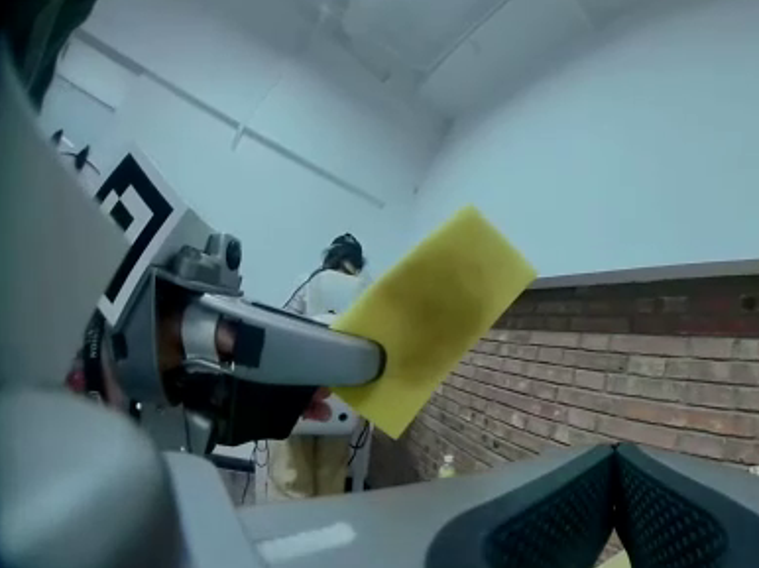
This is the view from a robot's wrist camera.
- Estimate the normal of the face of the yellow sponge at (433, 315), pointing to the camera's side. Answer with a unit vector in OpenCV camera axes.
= (-0.12, -0.22, -0.97)
